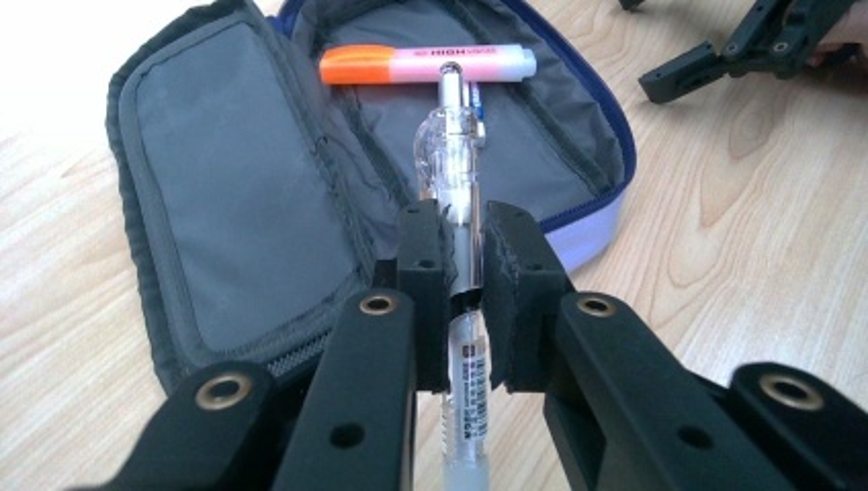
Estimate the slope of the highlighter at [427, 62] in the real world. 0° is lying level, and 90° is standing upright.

2°

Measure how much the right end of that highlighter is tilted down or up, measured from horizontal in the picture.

Up by 1°

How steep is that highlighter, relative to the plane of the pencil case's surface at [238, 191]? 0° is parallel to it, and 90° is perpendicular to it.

10°

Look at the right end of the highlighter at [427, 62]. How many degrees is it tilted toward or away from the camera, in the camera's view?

0°

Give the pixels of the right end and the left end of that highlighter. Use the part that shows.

[535, 60] and [319, 65]

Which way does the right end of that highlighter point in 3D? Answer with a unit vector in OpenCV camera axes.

x=1.00, y=-0.03, z=0.01

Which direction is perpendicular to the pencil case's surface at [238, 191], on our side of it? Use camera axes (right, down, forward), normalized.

x=-0.17, y=-0.32, z=-0.93

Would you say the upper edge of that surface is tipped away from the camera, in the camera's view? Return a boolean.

True

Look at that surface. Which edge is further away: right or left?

The left edge

